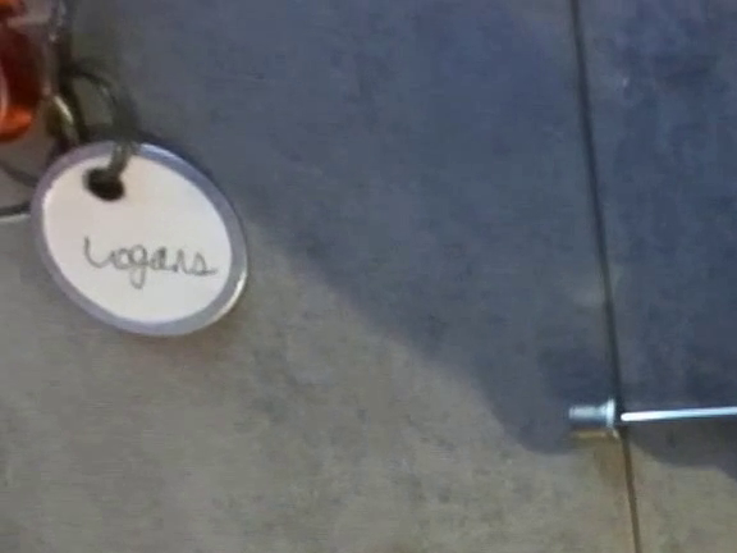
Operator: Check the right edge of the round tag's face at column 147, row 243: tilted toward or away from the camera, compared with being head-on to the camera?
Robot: Toward the camera
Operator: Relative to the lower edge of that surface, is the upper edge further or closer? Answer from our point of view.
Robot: Closer
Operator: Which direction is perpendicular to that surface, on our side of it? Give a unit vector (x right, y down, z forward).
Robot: (-0.26, 0.20, -0.94)
